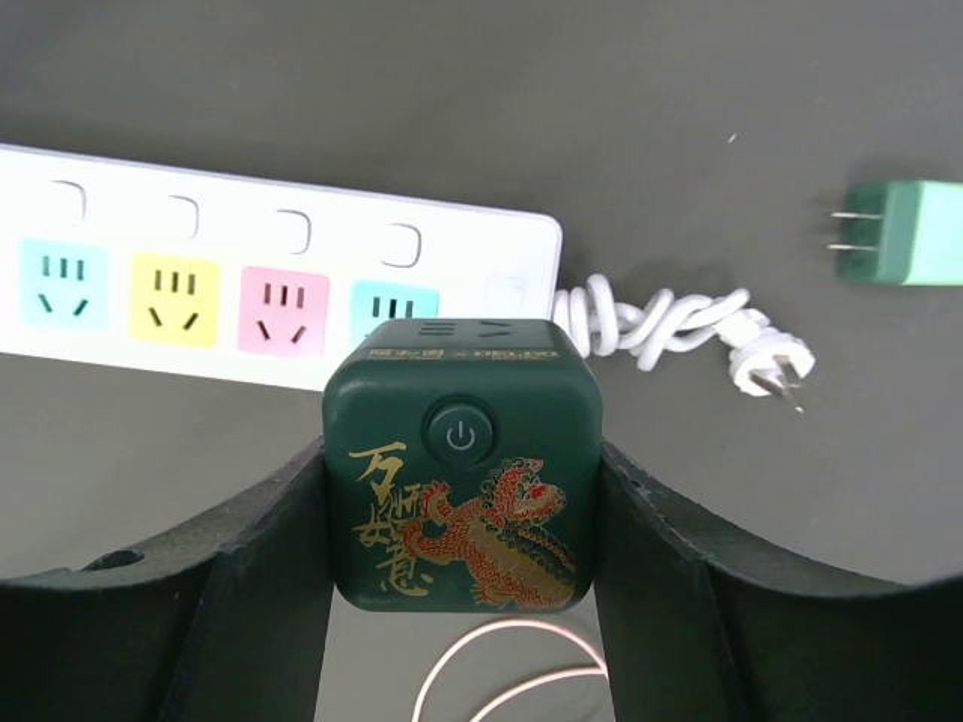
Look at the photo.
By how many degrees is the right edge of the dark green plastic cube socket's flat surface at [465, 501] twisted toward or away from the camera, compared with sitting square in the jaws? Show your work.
Normal (right, down, forward): [0.01, 0.20, -0.98]
Line between the fingertips: [1.00, 0.01, 0.01]
Result: 0°
